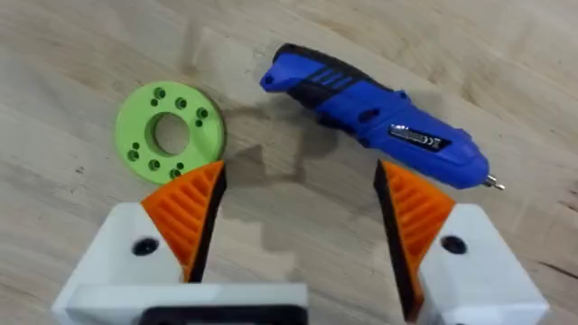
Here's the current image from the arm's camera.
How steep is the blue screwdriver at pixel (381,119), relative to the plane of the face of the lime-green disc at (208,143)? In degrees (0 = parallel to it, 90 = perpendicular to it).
2°
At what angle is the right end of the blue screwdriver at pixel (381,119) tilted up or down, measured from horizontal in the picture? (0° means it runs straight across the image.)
down by 30°
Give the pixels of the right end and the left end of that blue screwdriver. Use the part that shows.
(503,190) and (273,56)
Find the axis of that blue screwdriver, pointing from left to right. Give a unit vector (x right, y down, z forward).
[0.87, 0.50, 0.02]
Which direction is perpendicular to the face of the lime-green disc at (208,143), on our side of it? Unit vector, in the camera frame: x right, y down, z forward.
[-0.01, 0.12, -0.99]
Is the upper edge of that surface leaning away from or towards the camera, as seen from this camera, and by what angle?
towards the camera by 4°
